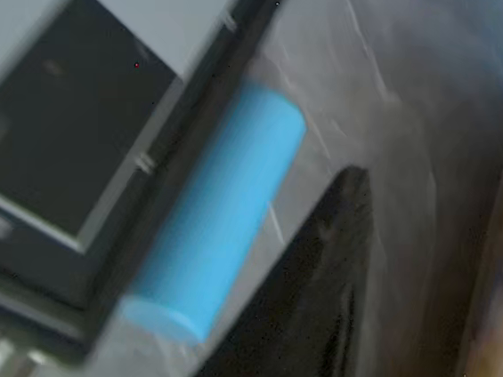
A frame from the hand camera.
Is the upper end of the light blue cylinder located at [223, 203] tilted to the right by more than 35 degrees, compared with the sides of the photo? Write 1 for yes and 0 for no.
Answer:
0
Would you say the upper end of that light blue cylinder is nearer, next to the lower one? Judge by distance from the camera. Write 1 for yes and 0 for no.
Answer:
0
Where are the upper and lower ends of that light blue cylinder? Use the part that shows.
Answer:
[275, 93] and [161, 336]
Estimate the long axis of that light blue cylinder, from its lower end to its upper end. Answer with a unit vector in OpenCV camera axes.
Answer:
(0.37, -0.89, 0.27)
